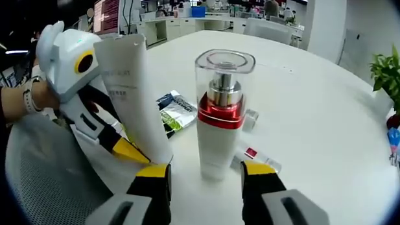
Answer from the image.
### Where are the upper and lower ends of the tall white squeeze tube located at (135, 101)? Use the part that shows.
(118, 34) and (164, 164)

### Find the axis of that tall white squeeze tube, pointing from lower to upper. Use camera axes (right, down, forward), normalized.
(-0.07, -0.79, -0.61)

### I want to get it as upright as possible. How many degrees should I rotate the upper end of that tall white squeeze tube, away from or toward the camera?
Turn it 6° toward the camera.

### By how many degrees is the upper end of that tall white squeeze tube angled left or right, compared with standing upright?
2° right.

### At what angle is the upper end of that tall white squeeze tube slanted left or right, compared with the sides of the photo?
19° left.

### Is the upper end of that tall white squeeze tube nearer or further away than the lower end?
Nearer.

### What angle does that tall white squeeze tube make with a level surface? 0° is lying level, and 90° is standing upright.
83°.

